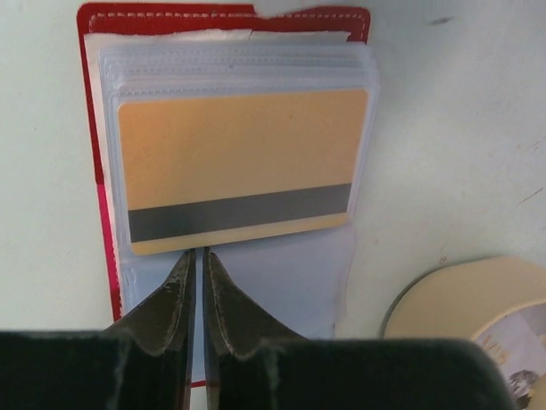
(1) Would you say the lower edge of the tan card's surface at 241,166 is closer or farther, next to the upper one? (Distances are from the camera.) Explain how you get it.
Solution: Normal (right, down, forward): (0.40, 0.42, -0.82)
Result: farther
